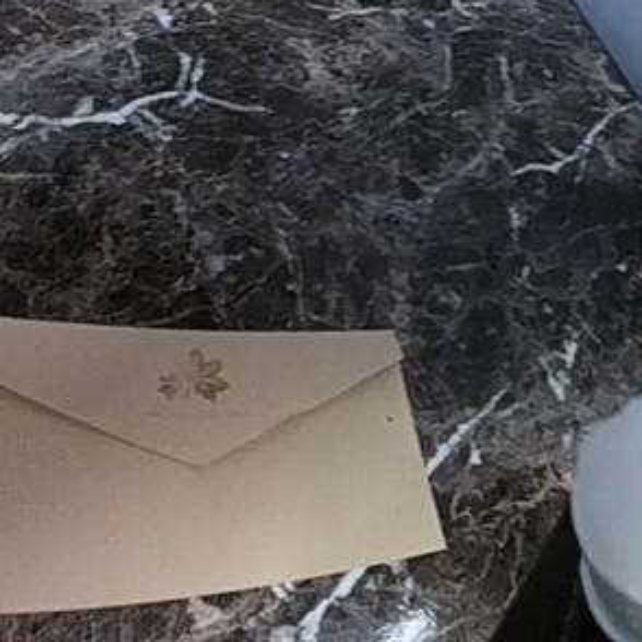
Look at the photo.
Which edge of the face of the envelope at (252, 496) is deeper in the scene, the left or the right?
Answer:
The right edge.
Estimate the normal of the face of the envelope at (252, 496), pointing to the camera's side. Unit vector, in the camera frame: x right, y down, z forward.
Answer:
(0.41, -0.32, -0.85)
